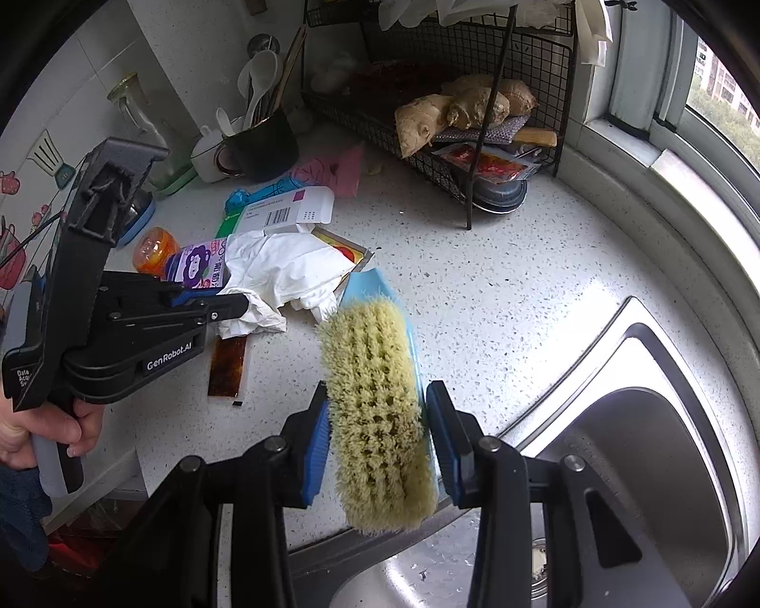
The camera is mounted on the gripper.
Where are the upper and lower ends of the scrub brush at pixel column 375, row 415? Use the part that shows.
column 361, row 296 and column 391, row 532
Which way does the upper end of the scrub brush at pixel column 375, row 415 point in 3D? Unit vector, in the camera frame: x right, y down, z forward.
[-0.12, -0.86, 0.49]
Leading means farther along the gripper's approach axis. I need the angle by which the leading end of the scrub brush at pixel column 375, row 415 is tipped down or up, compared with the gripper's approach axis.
48° up
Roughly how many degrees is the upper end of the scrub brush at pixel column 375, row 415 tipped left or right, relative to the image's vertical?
7° left
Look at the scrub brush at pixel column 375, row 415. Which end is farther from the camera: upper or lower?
the upper end
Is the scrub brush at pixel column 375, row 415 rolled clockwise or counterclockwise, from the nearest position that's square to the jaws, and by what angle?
10° counterclockwise
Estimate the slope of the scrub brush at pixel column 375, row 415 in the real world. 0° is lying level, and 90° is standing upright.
0°
